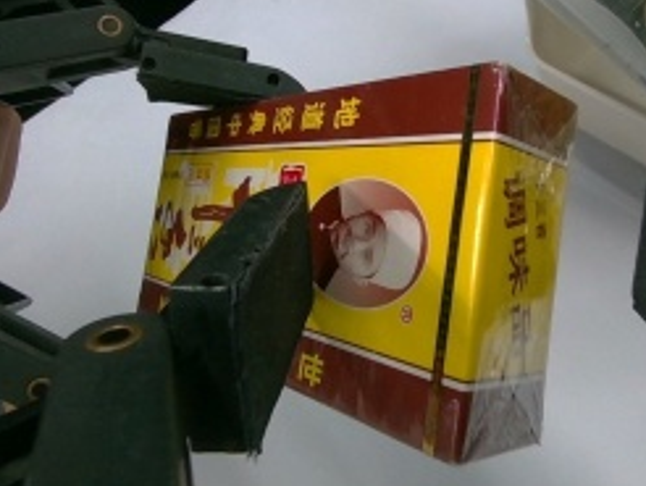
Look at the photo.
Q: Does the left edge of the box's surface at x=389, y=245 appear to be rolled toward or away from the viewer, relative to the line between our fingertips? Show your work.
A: Normal (right, down, forward): x=-0.78, y=-0.09, z=-0.62
Line between the fingertips: x=0.99, y=0.01, z=-0.17
Result: away from the viewer
